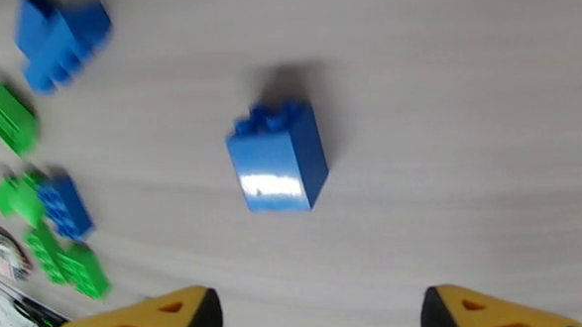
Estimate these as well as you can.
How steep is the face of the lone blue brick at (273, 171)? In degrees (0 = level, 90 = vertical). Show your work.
Normal (right, down, forward): [-0.30, 0.47, -0.83]
Up: [-0.33, 0.49, -0.81]
Result: 2°
